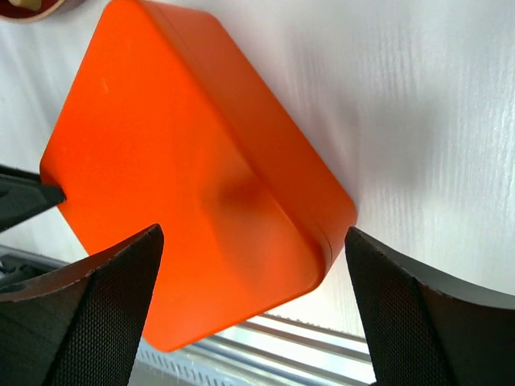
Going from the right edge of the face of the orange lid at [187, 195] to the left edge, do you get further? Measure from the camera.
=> Yep
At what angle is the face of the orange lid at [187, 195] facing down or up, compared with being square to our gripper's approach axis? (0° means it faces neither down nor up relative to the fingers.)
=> Up by 29 deg
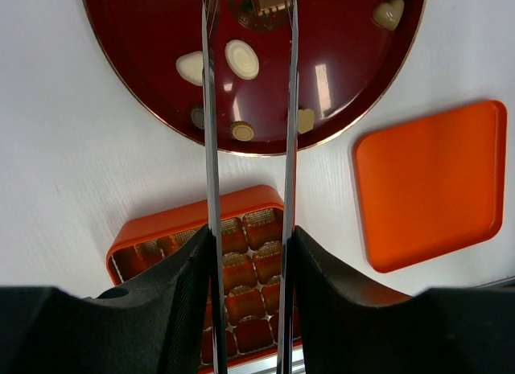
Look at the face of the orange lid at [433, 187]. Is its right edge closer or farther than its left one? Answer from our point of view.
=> Farther
